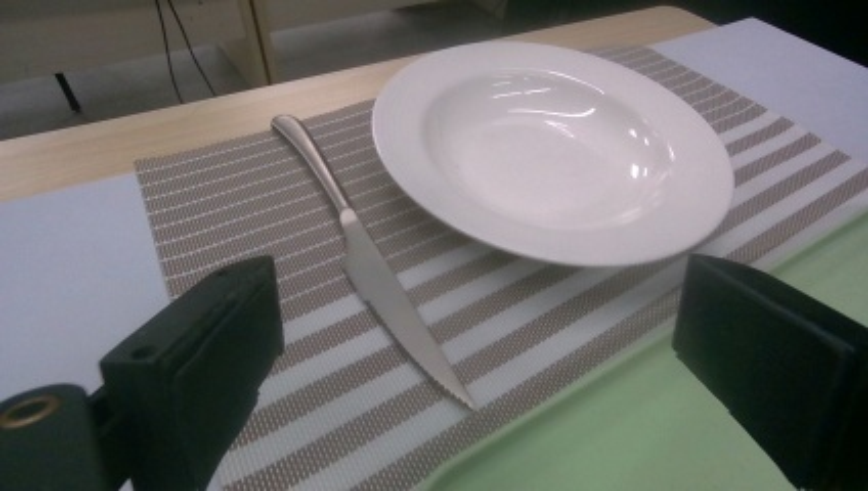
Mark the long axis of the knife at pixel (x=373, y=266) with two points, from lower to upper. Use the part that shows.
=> (x=458, y=418) and (x=286, y=111)
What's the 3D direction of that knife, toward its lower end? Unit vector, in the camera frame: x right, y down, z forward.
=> x=0.48, y=0.70, z=-0.53
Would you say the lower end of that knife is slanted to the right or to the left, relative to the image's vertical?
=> Right
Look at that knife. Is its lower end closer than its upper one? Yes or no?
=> Yes
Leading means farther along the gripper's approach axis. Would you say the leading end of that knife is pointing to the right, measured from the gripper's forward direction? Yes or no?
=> No
